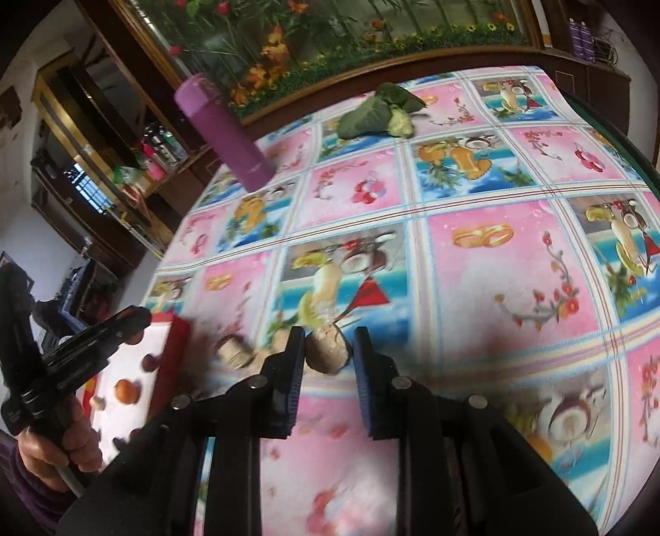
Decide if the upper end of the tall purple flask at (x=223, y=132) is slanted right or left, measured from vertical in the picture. left
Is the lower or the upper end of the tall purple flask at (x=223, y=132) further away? the lower end
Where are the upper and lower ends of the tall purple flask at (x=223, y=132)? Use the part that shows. (x=185, y=80) and (x=262, y=186)
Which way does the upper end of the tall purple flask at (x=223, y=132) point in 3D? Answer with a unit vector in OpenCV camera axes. (-0.38, -0.56, -0.74)
